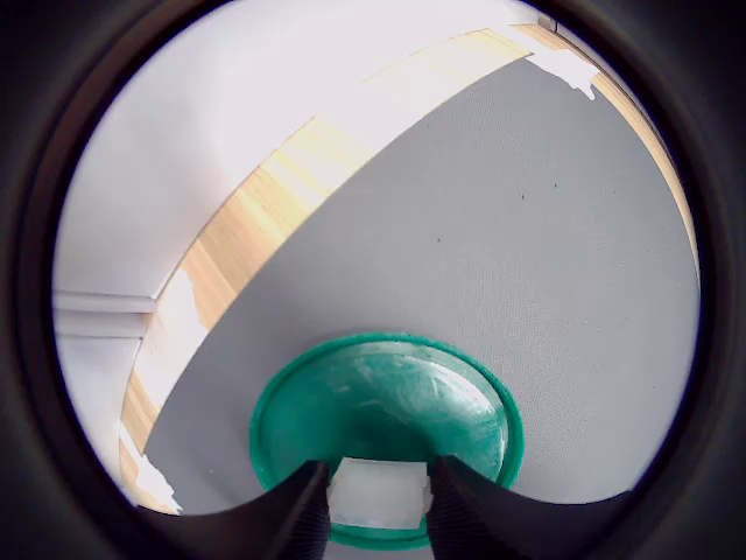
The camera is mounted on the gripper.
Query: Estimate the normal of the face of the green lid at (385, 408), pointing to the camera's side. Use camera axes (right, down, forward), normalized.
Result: [-0.14, -0.08, -0.99]
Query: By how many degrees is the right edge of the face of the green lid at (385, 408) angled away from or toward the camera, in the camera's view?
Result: 6° toward
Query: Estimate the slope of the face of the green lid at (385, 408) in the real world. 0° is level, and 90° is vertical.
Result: 3°
